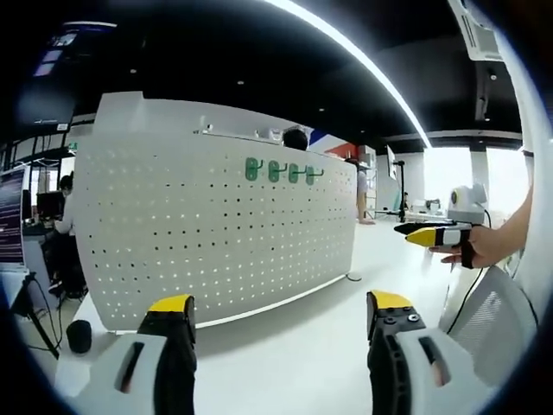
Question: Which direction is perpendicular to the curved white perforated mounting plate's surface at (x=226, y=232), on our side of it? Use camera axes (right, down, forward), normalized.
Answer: (0.56, 0.07, -0.83)

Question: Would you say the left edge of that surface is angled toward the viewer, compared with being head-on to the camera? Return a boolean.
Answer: true

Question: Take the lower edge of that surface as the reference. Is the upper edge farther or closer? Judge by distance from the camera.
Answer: closer

